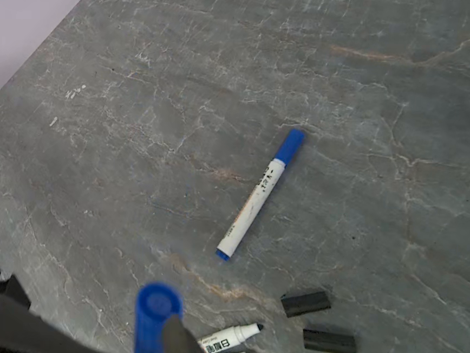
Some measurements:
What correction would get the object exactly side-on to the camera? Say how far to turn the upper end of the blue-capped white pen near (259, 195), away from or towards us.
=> turn it towards us by 14 deg
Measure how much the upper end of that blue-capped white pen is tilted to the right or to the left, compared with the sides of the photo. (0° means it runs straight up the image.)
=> to the right by 32 deg
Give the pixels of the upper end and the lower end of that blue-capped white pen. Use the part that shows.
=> (300, 130) and (220, 257)
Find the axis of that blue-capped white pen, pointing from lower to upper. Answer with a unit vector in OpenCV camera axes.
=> [0.52, -0.82, 0.23]
